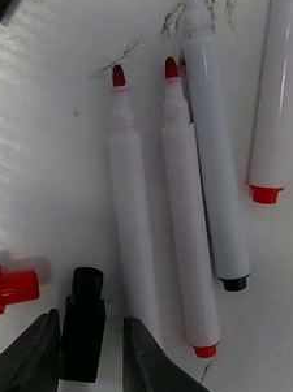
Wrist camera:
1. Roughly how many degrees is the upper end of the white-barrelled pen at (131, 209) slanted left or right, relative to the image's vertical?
Left by 6 degrees
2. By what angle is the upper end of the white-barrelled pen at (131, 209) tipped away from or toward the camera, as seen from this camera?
Toward by 16 degrees
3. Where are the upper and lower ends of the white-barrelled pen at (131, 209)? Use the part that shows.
(115, 66) and (146, 345)
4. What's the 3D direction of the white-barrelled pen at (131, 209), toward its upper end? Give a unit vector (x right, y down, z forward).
x=-0.10, y=-0.97, z=-0.23
